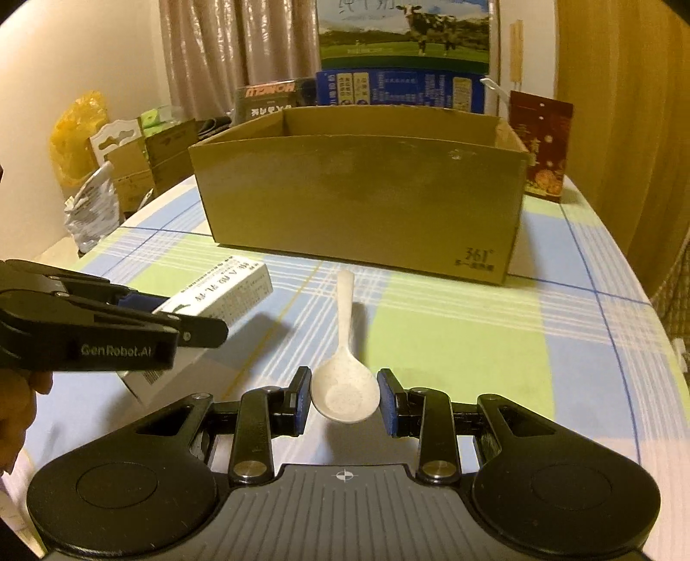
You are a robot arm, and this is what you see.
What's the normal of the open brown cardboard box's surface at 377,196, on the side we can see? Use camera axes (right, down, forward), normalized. (-0.33, 0.59, -0.73)
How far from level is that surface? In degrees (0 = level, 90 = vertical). 89°.
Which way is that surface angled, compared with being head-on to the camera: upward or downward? Downward.
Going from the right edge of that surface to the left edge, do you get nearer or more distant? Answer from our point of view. More distant.
